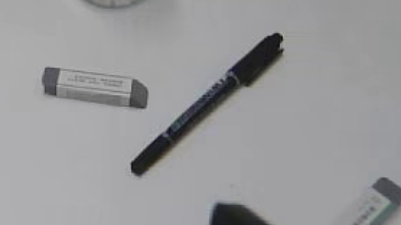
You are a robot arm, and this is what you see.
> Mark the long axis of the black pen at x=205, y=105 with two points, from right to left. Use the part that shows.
x=282, y=37 and x=131, y=170
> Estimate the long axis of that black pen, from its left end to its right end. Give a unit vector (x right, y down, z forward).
(0.62, -0.57, 0.53)
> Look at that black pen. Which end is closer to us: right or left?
Left.
